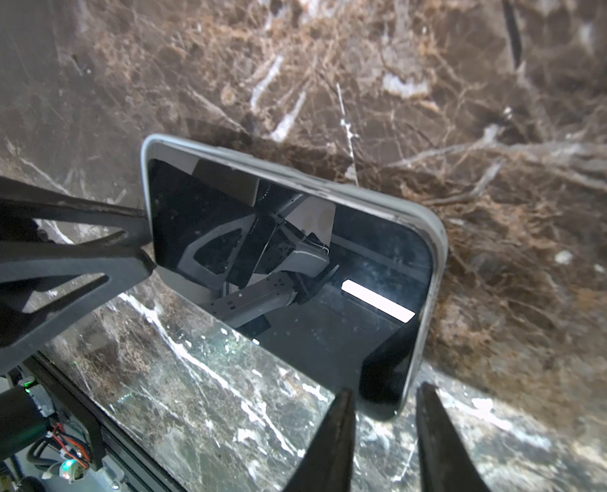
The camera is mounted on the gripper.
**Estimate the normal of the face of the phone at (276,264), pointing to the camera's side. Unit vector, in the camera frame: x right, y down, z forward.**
[-0.64, 0.23, -0.73]

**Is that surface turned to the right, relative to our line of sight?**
No.

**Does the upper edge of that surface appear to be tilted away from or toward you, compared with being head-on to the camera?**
Toward.

